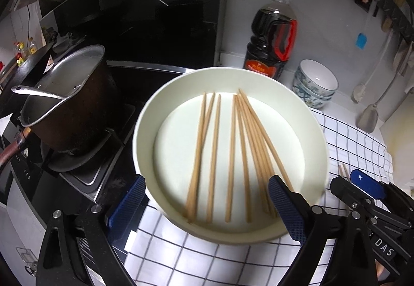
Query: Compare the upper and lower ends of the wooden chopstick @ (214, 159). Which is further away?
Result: the upper end
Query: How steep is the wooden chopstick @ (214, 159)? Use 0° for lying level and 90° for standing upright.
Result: 0 deg
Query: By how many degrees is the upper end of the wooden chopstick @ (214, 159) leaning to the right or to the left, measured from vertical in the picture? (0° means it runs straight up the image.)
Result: to the right by 5 deg
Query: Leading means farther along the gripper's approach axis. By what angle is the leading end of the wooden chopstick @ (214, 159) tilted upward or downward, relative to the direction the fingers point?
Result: upward by 40 deg
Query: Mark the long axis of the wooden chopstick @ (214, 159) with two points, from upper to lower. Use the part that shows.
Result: (219, 94) and (208, 223)
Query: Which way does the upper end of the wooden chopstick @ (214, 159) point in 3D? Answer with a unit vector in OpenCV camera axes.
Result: (0.10, -0.86, 0.51)
